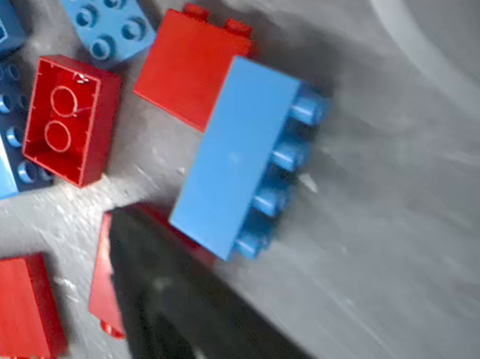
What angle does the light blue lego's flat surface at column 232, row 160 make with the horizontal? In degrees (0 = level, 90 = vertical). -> 2 degrees
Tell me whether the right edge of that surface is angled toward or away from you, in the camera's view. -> Toward me
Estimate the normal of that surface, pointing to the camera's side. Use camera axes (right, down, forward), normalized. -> x=-0.22, y=0.08, z=-0.97
